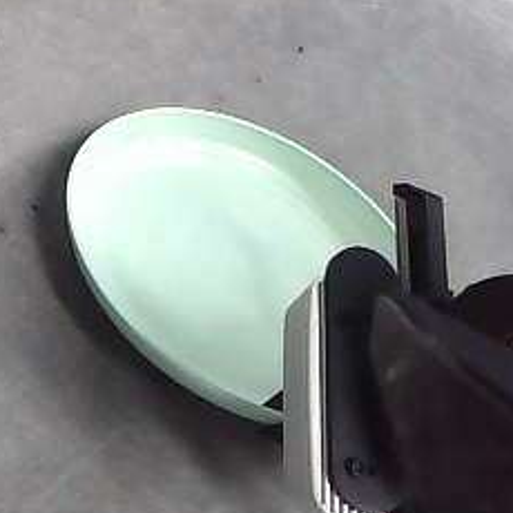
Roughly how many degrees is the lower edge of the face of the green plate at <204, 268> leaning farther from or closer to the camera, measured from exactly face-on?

33° closer to the camera

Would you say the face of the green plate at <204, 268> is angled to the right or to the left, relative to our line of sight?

to the right

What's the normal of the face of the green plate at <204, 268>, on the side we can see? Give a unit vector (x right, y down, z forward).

(0.45, -0.51, -0.73)

